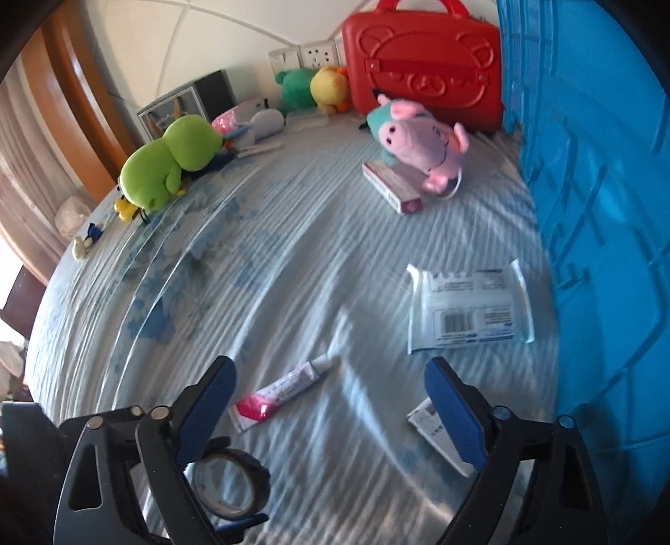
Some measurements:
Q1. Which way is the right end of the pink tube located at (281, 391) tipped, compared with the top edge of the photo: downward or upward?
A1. upward

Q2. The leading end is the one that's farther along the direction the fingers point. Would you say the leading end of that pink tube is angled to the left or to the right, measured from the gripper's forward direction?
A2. to the right

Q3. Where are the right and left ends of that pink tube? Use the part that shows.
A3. (330, 357) and (232, 423)

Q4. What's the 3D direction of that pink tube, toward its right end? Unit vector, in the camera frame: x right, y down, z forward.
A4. x=0.80, y=-0.57, z=0.18

